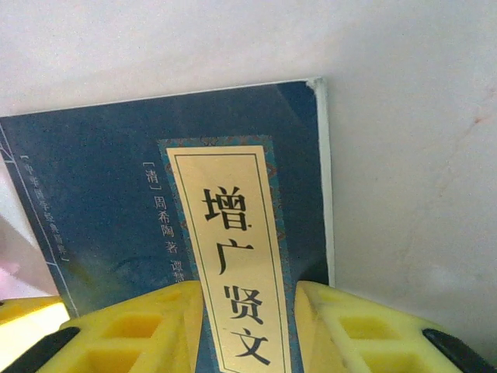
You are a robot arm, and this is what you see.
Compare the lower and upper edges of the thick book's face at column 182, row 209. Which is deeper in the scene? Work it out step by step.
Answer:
Normal (right, down, forward): (-0.38, 0.39, -0.84)
Result: lower
